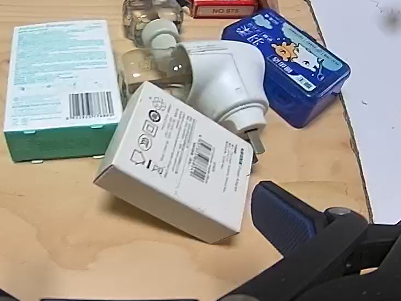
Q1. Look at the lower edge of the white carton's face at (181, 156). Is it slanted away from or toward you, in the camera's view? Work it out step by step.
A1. Normal (right, down, forward): [0.55, -0.35, -0.76]
Result: Toward.

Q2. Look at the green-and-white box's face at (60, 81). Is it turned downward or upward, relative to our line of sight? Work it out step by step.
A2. Normal (right, down, forward): [0.12, -0.58, -0.80]
Result: Up.

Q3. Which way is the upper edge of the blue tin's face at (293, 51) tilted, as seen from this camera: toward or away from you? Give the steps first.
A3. Normal (right, down, forward): [0.13, -0.58, -0.81]
Result: Away.

